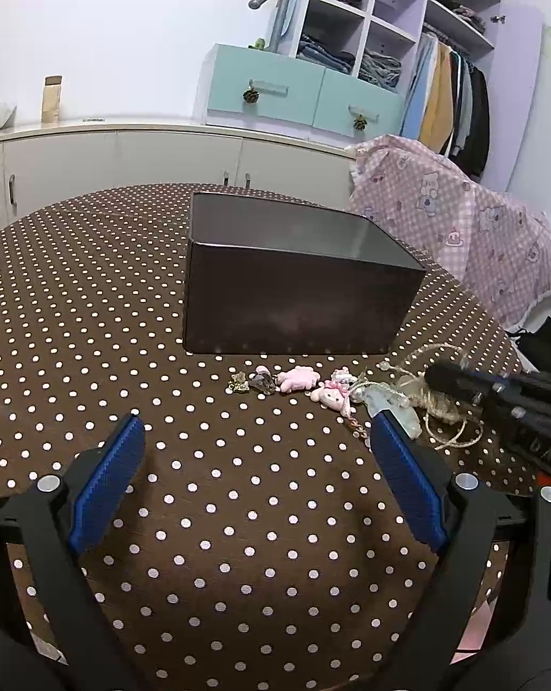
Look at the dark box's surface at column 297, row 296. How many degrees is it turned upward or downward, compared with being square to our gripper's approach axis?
Downward by 24°.
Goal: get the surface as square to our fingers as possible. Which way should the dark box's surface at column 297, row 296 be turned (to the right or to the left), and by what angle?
Turn it to the left by 11°.
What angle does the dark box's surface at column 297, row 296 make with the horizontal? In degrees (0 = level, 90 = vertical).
89°.
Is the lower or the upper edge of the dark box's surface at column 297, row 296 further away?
The lower edge.
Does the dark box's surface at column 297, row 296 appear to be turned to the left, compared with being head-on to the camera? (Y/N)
N
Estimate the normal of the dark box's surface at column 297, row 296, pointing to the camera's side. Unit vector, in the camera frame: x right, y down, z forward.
x=0.22, y=0.66, z=-0.72
